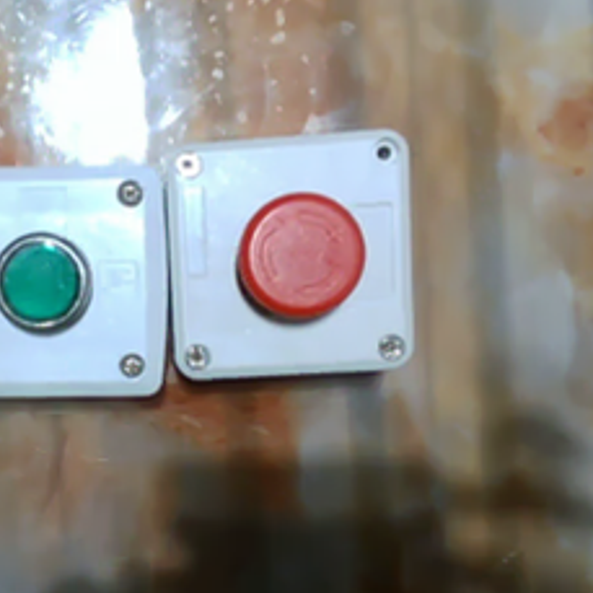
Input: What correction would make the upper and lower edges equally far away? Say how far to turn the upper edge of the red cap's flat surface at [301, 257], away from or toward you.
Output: 0 degrees.
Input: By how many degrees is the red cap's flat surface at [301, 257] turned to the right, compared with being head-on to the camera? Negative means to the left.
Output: 8
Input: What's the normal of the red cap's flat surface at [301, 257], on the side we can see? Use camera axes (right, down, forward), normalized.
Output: x=0.13, y=0.03, z=-0.99
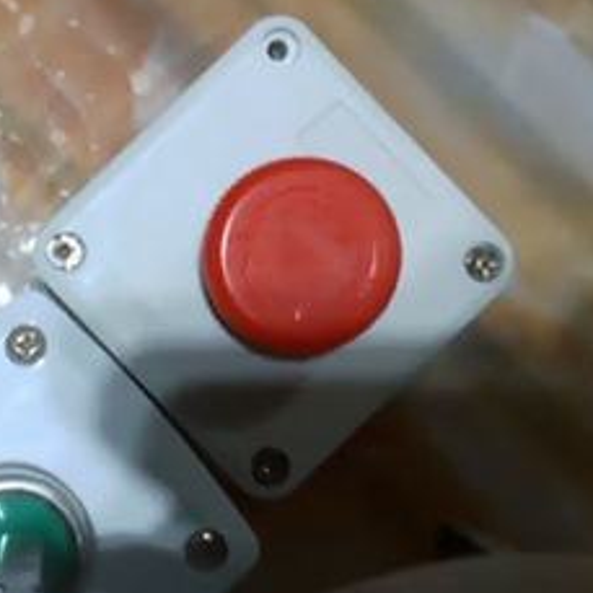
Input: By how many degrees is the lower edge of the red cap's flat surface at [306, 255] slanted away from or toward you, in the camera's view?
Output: 0 degrees.
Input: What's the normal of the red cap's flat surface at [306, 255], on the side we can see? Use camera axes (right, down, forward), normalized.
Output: x=0.23, y=0.03, z=-0.97
